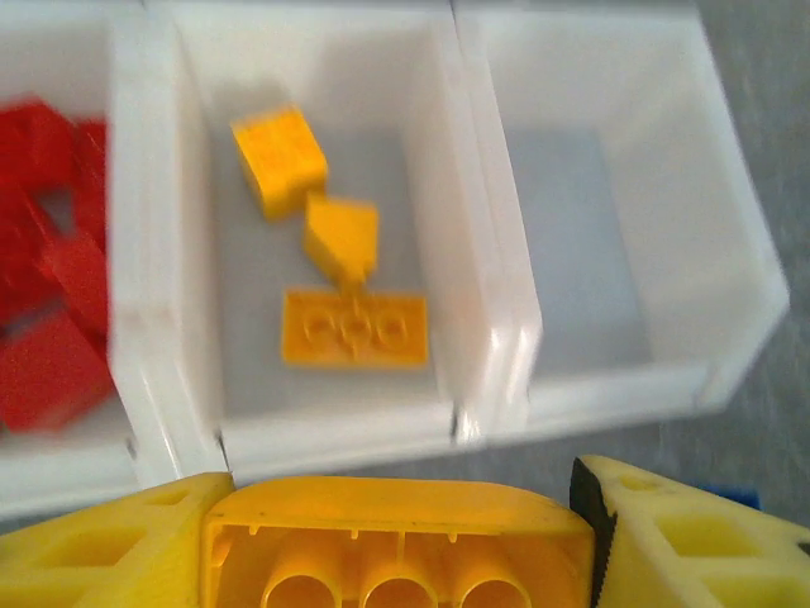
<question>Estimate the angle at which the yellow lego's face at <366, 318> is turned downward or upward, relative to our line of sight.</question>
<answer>7 degrees up</answer>
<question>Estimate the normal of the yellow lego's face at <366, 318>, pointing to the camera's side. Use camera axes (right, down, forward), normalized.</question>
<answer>x=0.15, y=-0.15, z=-0.98</answer>
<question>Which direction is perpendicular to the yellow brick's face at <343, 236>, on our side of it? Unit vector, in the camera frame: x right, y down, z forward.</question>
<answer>x=0.27, y=-0.07, z=-0.96</answer>
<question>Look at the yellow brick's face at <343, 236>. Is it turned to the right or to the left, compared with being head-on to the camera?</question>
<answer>right</answer>
